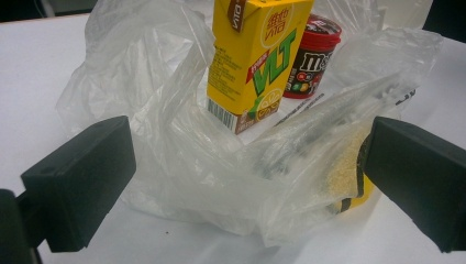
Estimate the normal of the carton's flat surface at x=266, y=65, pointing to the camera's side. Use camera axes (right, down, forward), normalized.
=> [0.68, 0.55, -0.48]
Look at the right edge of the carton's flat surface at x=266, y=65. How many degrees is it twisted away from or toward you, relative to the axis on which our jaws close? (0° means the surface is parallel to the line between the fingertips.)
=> Away by 43 deg.
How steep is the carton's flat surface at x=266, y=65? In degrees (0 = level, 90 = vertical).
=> 89 deg.
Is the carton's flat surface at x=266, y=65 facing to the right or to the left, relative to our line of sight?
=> Right.
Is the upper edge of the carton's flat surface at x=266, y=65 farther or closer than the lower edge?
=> Closer.
